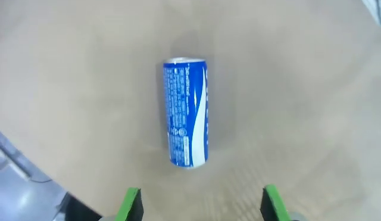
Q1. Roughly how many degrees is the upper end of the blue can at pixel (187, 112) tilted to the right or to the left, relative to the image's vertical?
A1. 3 degrees left.

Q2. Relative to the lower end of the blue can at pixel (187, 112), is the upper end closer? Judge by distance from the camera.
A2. Yes.

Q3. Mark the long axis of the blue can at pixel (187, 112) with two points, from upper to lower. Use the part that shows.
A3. (184, 58) and (189, 167)

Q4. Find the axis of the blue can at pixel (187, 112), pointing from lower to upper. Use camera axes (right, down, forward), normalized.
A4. [-0.04, -0.96, -0.28]

